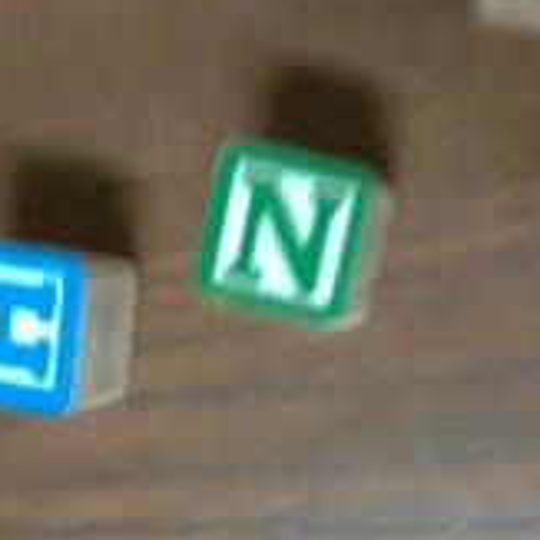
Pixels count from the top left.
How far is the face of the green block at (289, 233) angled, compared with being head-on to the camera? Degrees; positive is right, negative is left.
-12

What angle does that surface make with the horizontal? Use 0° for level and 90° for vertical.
2 degrees

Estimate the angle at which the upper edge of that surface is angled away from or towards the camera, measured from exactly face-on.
away by 4 degrees

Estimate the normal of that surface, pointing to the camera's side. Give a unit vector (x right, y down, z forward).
(-0.23, -0.04, -0.97)

